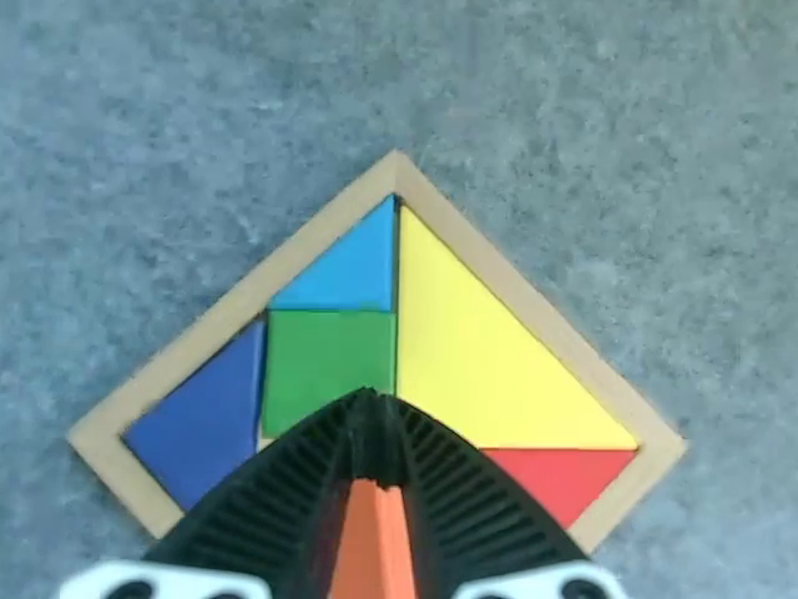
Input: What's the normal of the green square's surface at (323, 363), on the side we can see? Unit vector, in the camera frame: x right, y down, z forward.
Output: (0.05, -0.14, -0.99)
